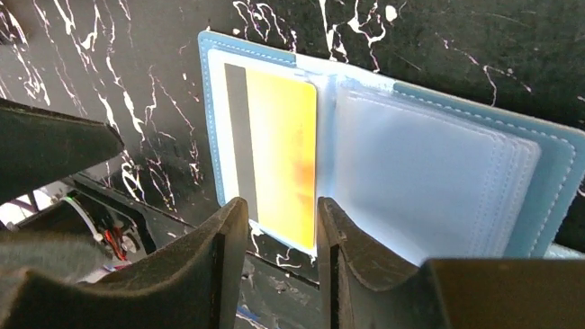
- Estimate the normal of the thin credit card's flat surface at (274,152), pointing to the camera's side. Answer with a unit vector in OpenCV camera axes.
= [-0.61, 0.43, -0.67]
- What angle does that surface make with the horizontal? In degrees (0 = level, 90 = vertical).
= 2 degrees
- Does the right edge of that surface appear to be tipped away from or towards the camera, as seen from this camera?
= towards
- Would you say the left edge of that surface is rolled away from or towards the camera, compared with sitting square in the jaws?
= away
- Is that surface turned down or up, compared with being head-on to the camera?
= down
